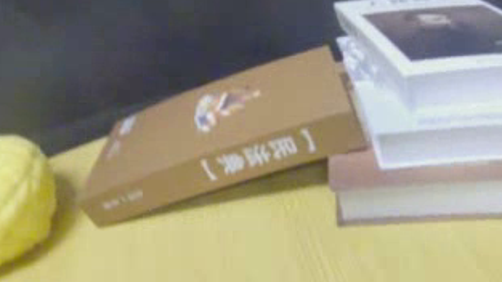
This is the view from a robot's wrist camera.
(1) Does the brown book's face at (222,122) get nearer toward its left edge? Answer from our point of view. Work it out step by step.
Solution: Normal (right, down, forward): [-0.42, -0.78, -0.47]
Result: no
